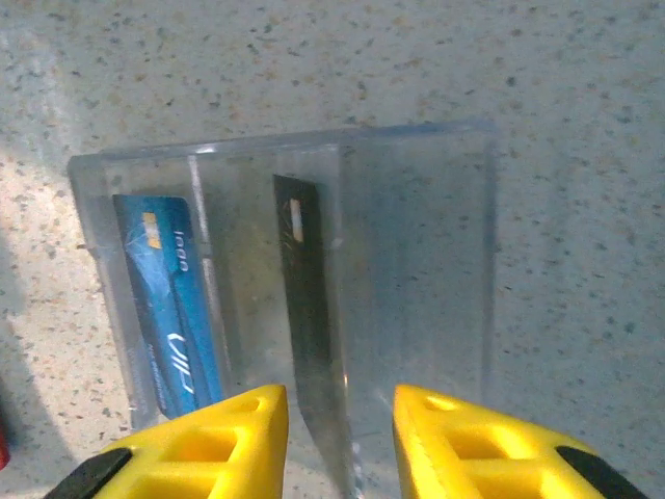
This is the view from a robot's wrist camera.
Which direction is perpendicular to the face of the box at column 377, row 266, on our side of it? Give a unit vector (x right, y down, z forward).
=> [0.02, 0.24, -0.97]
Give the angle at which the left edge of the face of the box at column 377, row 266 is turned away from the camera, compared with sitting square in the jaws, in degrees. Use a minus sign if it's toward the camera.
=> -2
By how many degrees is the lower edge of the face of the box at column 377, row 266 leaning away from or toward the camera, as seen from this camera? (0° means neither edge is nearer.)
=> 17 deg away
